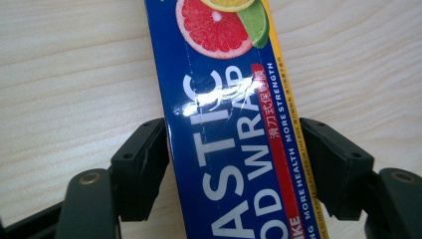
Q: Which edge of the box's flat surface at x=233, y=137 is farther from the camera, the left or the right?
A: right
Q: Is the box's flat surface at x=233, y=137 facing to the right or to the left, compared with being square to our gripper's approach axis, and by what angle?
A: 11 degrees right
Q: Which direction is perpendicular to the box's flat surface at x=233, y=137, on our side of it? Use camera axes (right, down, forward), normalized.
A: [0.17, -0.17, -0.97]
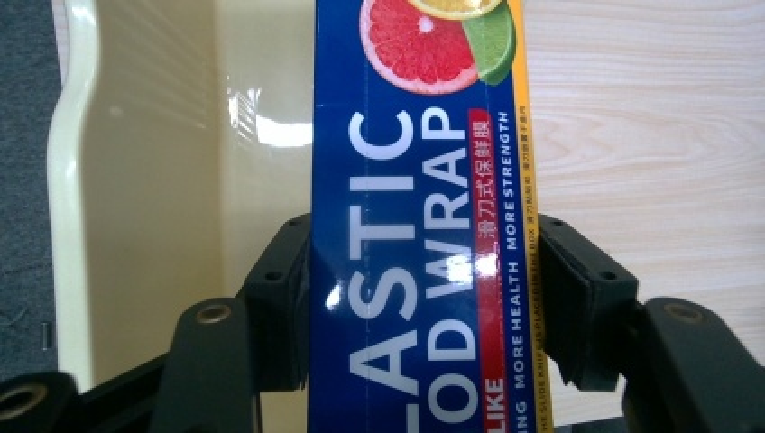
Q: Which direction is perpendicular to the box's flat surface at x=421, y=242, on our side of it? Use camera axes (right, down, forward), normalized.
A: [0.05, -0.15, -0.99]
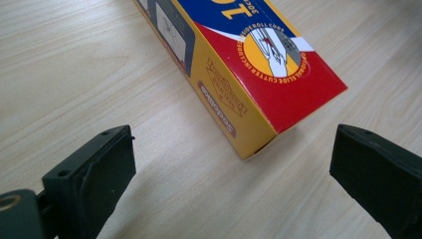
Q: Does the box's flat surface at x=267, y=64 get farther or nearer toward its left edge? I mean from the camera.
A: nearer
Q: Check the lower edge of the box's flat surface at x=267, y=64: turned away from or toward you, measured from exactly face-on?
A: toward
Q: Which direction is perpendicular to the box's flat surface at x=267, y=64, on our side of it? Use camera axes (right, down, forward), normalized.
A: [0.19, -0.37, -0.91]
